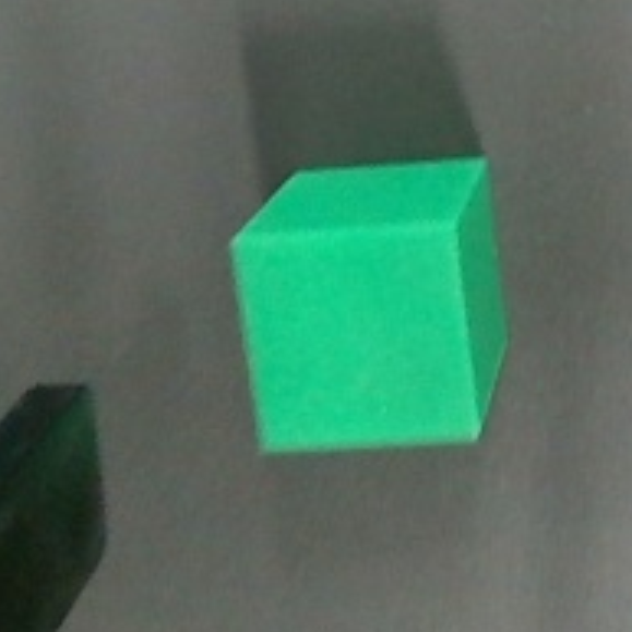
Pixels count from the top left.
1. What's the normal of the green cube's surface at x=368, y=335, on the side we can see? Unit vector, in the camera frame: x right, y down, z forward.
x=-0.23, y=0.30, z=-0.93
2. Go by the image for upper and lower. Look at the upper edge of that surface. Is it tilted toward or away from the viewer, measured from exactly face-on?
Toward the viewer
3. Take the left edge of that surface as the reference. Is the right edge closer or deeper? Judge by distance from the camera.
Closer
